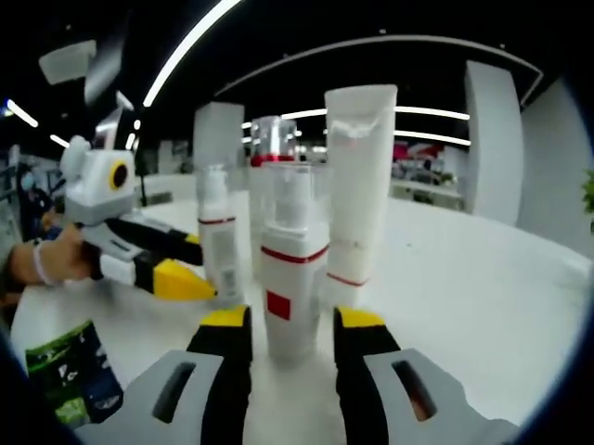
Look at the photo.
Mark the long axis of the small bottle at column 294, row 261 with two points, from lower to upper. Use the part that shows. column 291, row 360 and column 296, row 162
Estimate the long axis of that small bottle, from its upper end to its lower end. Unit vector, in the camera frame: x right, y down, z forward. [-0.02, 0.96, 0.27]
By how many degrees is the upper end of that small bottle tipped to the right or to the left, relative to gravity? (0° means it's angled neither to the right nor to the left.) 0 degrees
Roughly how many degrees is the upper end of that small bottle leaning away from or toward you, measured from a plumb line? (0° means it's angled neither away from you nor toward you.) 2 degrees away
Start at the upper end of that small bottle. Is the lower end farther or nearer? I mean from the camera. Farther
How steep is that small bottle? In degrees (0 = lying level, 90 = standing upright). 88 degrees
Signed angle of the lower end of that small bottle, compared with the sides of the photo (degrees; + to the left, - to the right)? 1
